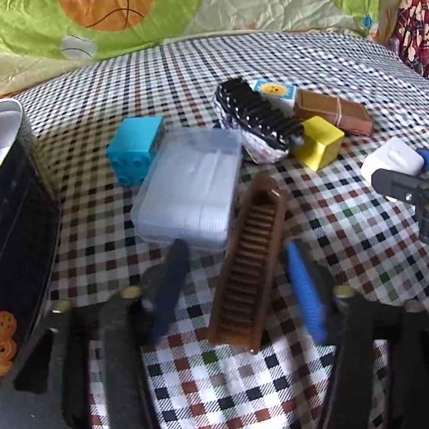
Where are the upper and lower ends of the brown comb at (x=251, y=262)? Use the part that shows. (x=270, y=174) and (x=229, y=348)
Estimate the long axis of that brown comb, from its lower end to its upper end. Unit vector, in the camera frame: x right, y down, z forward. (0.29, -0.80, 0.53)
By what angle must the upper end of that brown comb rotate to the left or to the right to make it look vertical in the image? turn it to the left by 13 degrees
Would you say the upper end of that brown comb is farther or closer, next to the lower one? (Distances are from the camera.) farther
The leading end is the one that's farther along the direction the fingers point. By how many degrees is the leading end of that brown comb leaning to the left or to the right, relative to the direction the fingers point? to the right by 16 degrees
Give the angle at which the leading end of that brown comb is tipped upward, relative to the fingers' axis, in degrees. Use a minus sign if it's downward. 33
